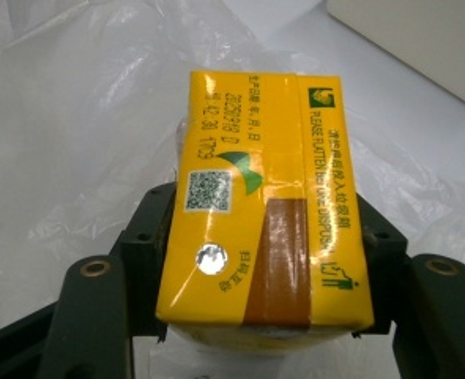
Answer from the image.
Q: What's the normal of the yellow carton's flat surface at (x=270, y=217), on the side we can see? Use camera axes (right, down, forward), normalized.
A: [0.03, -0.46, -0.89]
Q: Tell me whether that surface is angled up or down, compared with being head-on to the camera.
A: Up
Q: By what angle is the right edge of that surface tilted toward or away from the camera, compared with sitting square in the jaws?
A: Toward by 1°
